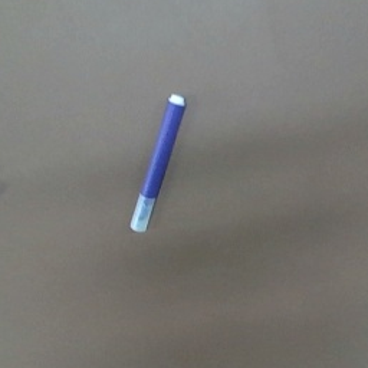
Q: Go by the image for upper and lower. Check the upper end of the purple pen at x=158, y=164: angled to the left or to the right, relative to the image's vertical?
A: Right.
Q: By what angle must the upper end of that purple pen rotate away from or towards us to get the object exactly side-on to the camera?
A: Turn it away from us by 15°.
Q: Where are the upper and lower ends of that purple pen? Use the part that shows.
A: x=179, y=95 and x=136, y=232
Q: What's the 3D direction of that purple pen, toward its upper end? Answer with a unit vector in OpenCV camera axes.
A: (0.31, -0.91, -0.27)
